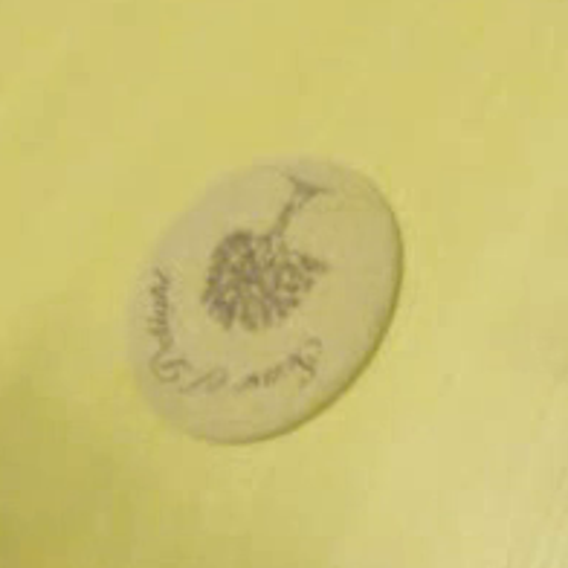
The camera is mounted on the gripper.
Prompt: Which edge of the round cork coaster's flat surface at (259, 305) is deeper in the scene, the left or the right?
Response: The left edge

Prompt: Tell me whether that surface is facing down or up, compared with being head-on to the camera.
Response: Up

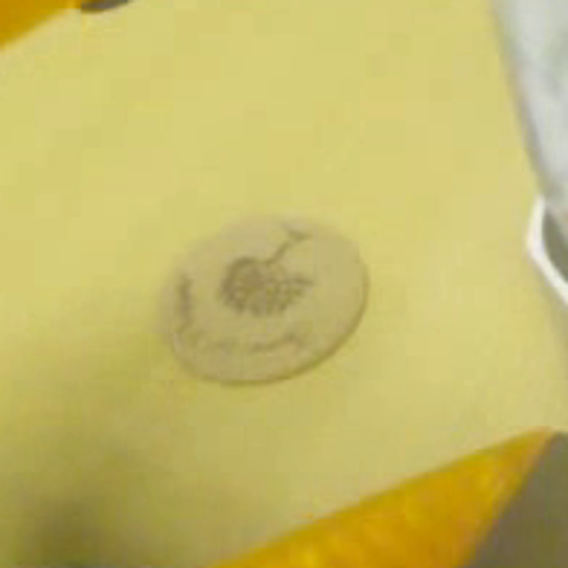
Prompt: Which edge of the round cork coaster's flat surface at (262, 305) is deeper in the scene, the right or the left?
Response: The left edge

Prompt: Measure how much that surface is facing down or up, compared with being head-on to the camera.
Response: 39 degrees up

